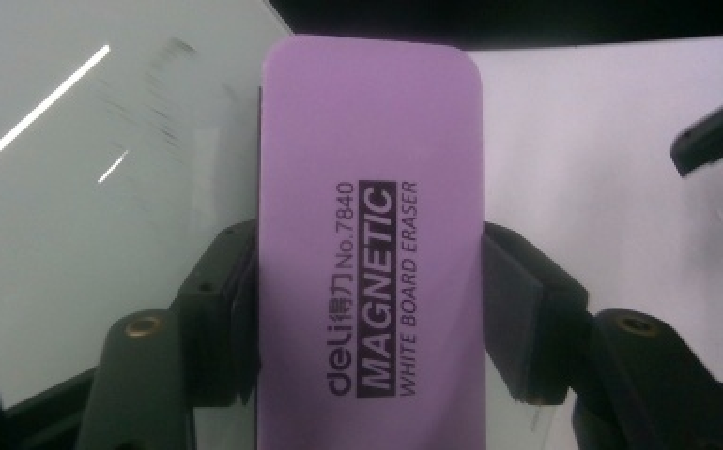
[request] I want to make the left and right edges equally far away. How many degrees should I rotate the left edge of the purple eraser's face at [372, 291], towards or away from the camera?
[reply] turn it away from the camera by 11°
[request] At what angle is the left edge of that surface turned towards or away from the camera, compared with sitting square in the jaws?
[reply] towards the camera by 5°
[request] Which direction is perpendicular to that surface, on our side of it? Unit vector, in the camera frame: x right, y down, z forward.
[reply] x=0.17, y=-0.08, z=-0.98
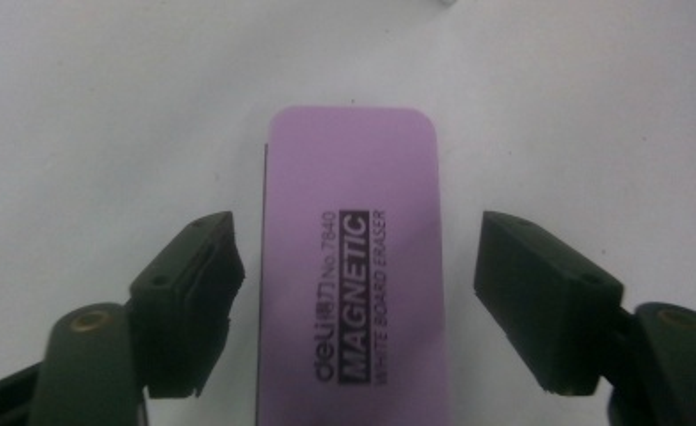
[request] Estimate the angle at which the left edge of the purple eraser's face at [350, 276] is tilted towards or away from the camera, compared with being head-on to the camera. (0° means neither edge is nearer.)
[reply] towards the camera by 6°
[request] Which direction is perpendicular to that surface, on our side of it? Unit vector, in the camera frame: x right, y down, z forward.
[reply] x=0.10, y=-0.21, z=-0.97
